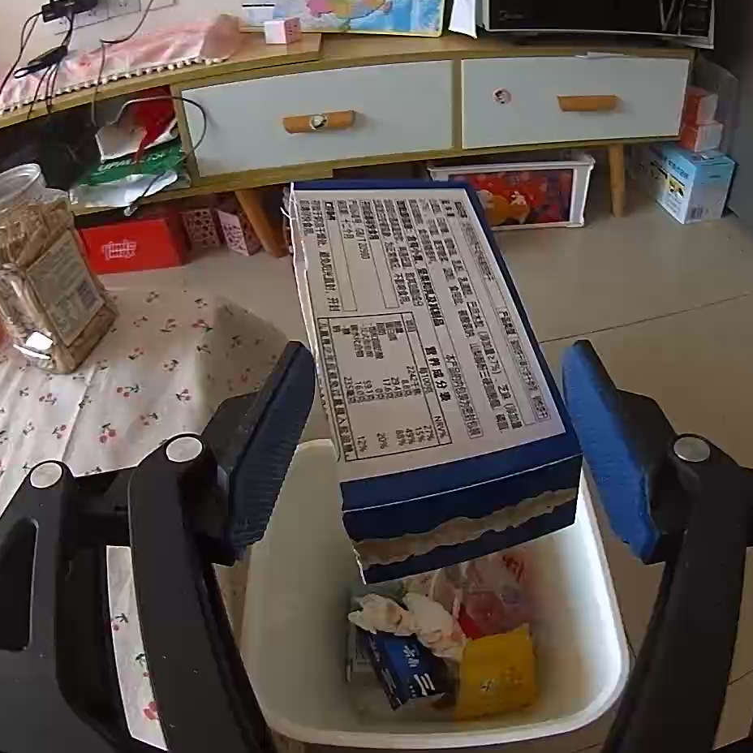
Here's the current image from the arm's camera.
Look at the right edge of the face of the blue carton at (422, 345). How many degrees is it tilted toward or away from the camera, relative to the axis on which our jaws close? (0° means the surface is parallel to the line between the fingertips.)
away by 13°
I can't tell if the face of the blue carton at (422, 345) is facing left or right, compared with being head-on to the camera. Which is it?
right
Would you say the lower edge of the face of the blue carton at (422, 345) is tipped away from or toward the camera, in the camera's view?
toward
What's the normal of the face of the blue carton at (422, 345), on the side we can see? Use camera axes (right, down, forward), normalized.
(0.12, -0.39, -0.91)
